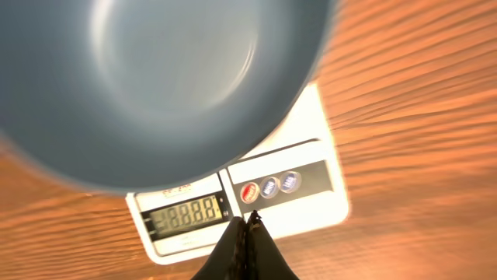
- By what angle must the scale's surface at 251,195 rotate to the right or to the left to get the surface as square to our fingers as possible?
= turn it 5° to the right
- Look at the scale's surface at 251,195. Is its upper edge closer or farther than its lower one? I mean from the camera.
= closer
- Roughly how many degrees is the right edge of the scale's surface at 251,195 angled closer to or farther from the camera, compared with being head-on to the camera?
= 5° closer to the camera
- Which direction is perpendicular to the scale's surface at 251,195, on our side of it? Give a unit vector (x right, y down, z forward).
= x=-0.09, y=0.14, z=-0.99
